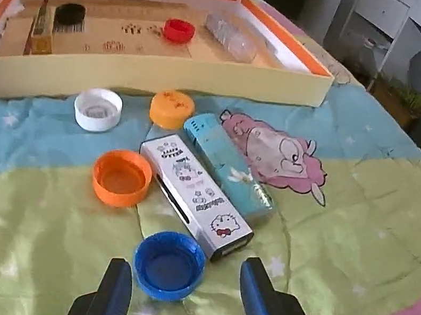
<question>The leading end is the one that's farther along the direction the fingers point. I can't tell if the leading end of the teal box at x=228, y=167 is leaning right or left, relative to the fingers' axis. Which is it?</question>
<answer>Left.</answer>
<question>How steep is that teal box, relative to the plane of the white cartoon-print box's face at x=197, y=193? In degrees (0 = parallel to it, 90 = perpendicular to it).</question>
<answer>0°.</answer>
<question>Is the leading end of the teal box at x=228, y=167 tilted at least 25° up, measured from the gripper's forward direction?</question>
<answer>Yes.</answer>
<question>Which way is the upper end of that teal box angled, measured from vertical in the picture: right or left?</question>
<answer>Left.</answer>
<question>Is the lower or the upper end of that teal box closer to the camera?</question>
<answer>Lower.</answer>
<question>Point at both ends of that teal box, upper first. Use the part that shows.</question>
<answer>x=195, y=115 and x=261, y=220</answer>
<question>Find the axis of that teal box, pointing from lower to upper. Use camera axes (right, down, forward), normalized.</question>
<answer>x=-0.42, y=-0.70, z=0.58</answer>
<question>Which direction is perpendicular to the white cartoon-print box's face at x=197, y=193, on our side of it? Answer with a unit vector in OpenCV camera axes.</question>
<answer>x=0.25, y=-0.70, z=-0.67</answer>
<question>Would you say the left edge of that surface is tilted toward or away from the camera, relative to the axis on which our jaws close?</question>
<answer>Toward.</answer>
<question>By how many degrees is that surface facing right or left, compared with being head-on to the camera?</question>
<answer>16° right.</answer>
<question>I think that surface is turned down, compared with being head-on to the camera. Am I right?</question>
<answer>No.</answer>
